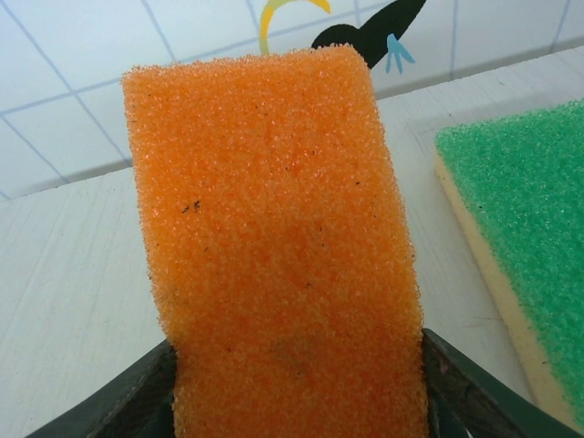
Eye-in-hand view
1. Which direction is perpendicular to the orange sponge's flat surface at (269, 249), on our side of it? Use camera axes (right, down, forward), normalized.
x=-0.03, y=-0.19, z=-0.98
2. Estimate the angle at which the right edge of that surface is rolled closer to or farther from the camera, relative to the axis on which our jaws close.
0 deg.
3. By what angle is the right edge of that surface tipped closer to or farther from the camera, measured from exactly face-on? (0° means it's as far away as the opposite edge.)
5 deg closer.
